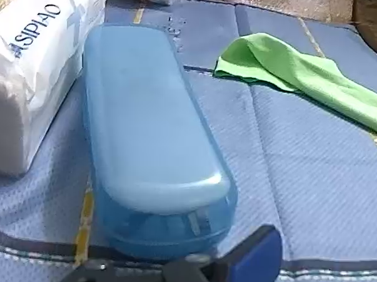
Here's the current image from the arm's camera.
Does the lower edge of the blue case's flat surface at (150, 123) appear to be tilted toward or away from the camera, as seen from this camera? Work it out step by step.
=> Normal (right, down, forward): (0.14, -0.79, -0.59)
Result: toward
